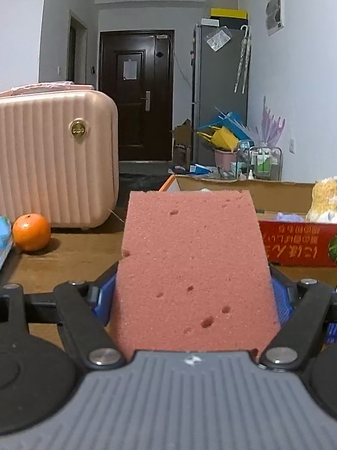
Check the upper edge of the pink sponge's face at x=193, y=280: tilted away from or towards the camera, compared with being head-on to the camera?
away
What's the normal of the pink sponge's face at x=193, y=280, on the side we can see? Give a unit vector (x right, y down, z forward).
(-0.03, -0.68, -0.74)
